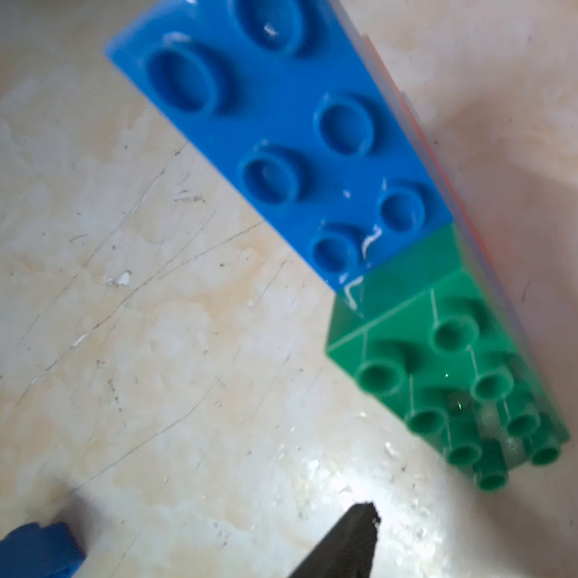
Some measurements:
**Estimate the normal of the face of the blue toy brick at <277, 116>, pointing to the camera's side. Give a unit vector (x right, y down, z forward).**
(-0.18, 0.51, -0.84)

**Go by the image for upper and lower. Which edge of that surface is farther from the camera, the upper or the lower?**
lower

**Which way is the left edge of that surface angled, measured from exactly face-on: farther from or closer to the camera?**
farther

